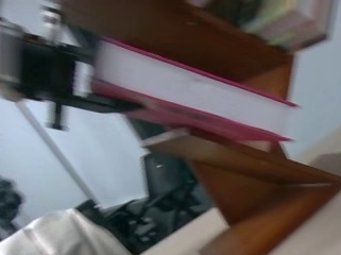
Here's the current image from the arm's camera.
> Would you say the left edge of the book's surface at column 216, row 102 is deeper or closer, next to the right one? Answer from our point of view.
Closer
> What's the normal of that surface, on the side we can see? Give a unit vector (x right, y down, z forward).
[0.21, -0.01, -0.98]
